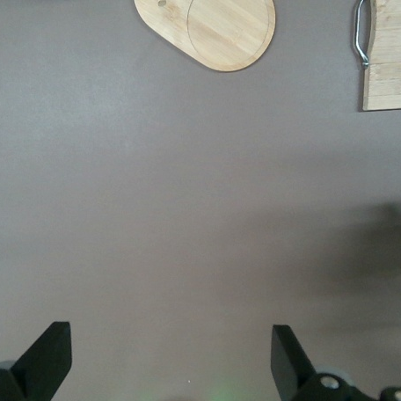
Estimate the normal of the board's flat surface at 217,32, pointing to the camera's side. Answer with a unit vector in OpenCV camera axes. x=-0.02, y=0.22, z=-0.98
